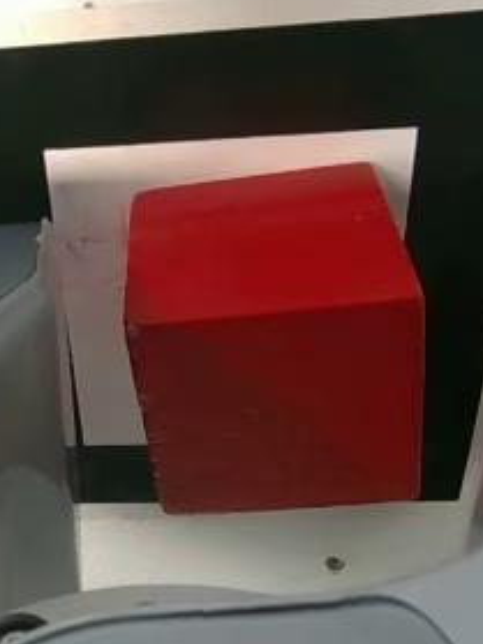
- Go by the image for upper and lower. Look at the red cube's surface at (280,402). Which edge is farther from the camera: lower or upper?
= the lower edge
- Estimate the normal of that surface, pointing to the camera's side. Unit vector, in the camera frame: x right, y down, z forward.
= [0.09, 0.54, -0.84]
